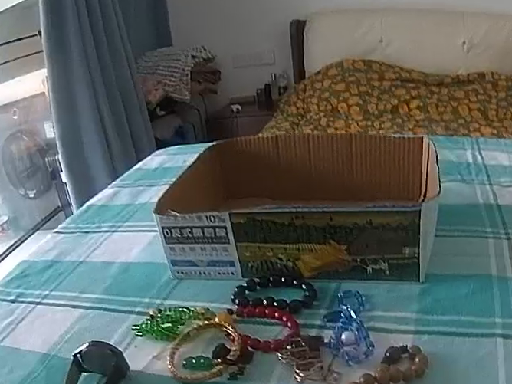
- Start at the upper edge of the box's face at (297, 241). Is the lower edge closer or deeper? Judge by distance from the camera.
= deeper
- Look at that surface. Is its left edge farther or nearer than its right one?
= farther
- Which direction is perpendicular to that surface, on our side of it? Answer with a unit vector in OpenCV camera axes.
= x=-0.27, y=0.42, z=-0.87
